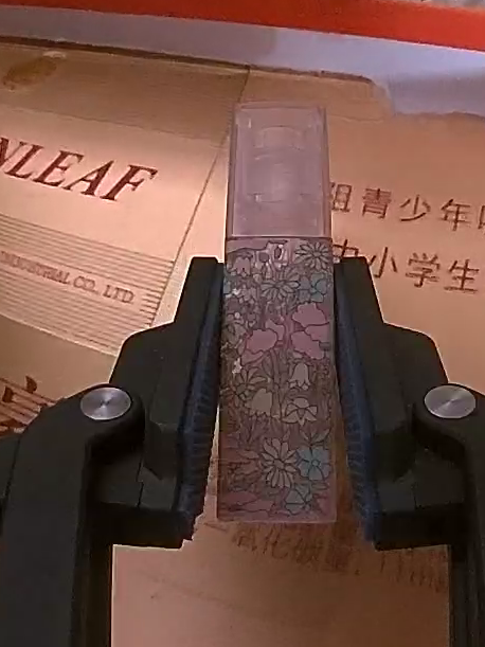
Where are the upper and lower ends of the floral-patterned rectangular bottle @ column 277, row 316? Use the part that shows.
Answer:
column 276, row 103 and column 279, row 527
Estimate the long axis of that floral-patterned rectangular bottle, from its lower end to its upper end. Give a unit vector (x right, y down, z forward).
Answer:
x=0.01, y=-0.97, z=0.24
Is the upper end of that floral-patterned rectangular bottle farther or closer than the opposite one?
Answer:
Farther.
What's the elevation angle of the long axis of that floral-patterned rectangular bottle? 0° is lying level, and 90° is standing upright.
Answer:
0 degrees.
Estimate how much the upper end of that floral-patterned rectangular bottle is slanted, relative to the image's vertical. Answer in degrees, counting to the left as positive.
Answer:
0
